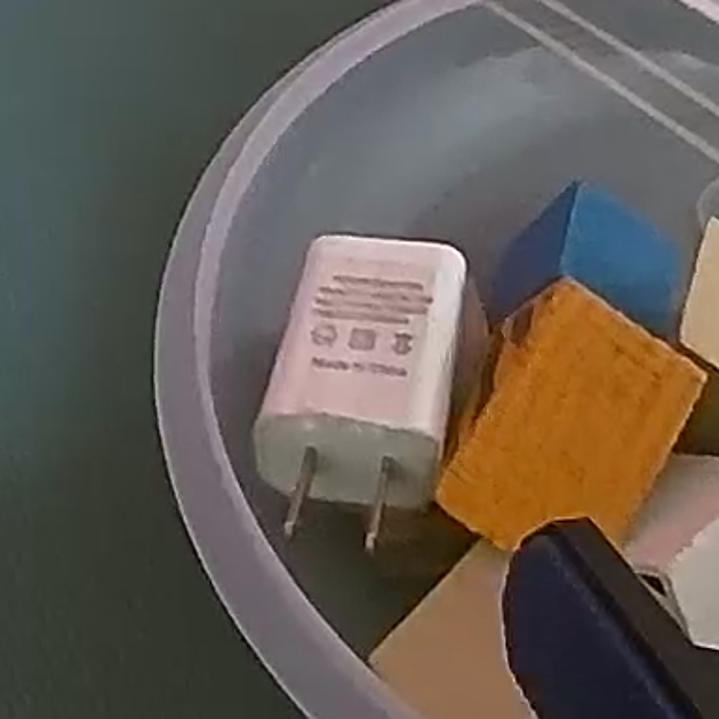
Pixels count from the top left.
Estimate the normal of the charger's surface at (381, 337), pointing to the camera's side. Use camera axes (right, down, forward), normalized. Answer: (-0.01, -0.66, -0.75)
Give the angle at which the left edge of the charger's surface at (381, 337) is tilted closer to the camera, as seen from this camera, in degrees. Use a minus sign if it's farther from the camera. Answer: 0
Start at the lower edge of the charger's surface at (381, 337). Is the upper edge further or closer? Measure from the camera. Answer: Further
